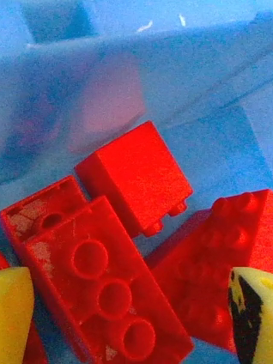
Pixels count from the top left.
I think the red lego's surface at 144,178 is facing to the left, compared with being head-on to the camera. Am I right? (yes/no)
no

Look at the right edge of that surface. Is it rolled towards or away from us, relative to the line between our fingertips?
away from us

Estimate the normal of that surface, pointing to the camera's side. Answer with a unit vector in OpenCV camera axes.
x=0.43, y=-0.19, z=-0.88

